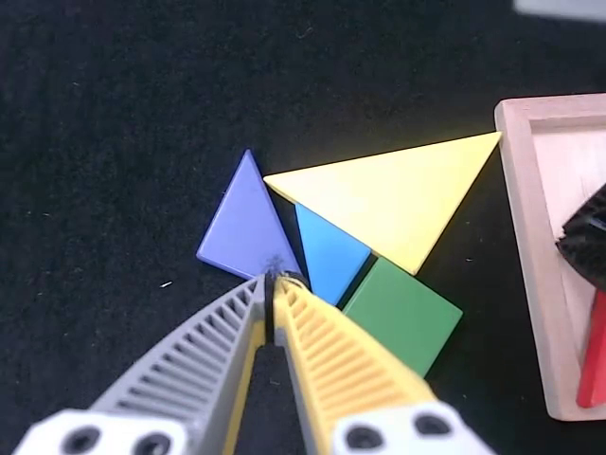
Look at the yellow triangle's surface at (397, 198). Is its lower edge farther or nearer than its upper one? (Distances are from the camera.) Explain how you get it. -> Normal (right, down, forward): x=-0.02, y=-0.24, z=-0.97
Result: Nearer.
